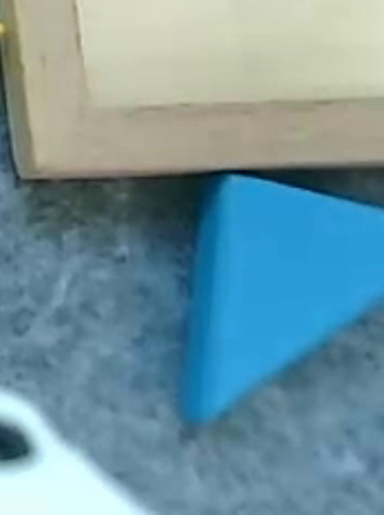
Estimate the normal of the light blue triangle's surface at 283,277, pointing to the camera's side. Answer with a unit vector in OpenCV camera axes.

x=0.36, y=-0.07, z=-0.93

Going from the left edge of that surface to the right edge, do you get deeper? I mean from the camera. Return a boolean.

True

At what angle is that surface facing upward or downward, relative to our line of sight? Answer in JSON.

{"direction": "up", "degrees": 4}

